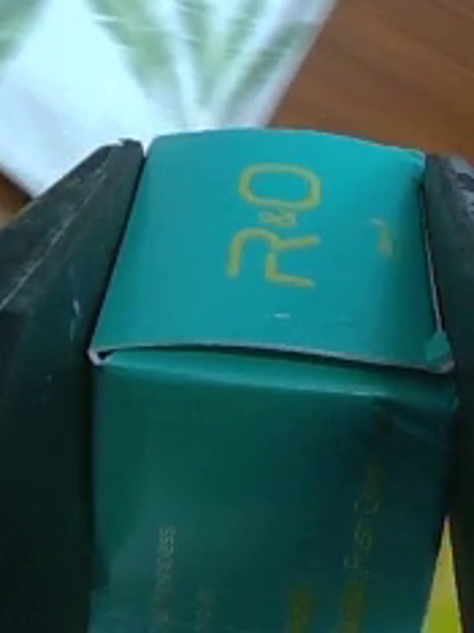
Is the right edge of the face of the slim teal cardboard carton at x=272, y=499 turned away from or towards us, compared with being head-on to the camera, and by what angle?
towards by 5°
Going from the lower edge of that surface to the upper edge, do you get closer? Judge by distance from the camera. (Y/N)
Y
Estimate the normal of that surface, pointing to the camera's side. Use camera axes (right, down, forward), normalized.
[-0.10, 0.52, -0.85]
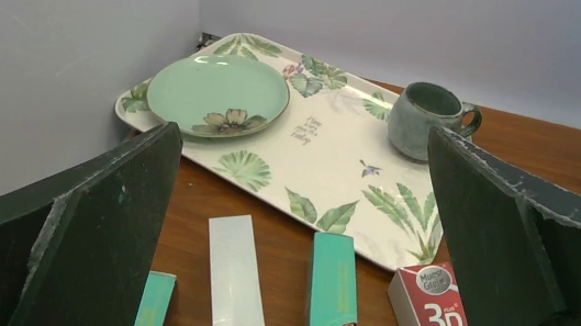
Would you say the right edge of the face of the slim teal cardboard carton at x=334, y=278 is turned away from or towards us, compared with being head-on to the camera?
away
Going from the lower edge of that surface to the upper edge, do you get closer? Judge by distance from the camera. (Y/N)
N
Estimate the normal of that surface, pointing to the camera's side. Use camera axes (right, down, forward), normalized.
[0.10, -0.70, -0.71]
